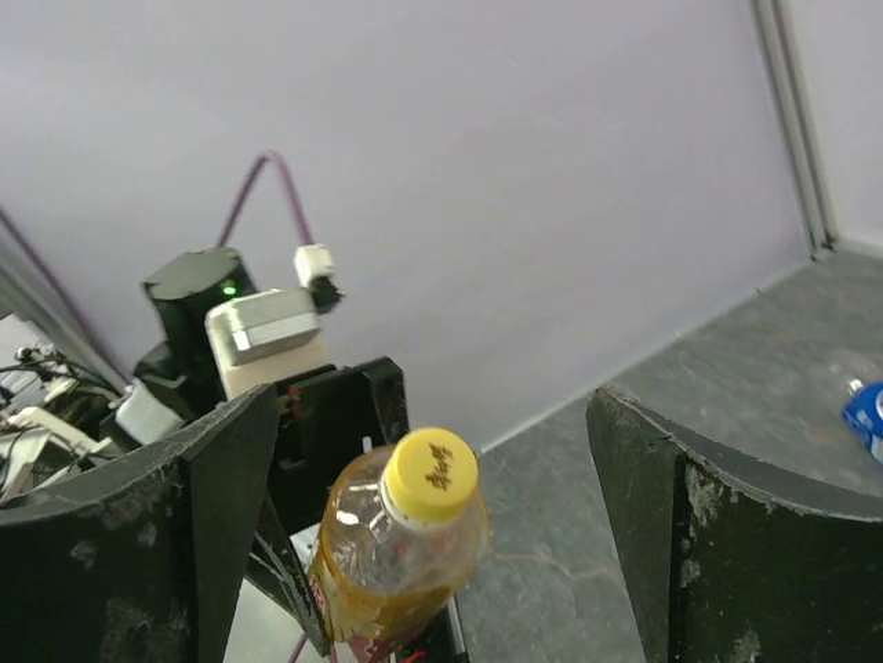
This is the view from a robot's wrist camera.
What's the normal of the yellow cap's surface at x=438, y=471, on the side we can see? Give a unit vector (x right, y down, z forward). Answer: (0.19, -0.57, -0.80)
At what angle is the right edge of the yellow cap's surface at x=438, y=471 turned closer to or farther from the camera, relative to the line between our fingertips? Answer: 11 deg farther from the camera
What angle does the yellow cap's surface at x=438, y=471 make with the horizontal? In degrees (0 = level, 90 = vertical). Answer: 48 deg
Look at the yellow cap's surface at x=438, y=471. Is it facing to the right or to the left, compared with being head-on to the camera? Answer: To the right
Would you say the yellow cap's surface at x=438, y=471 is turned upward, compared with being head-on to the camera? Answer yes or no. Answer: Yes
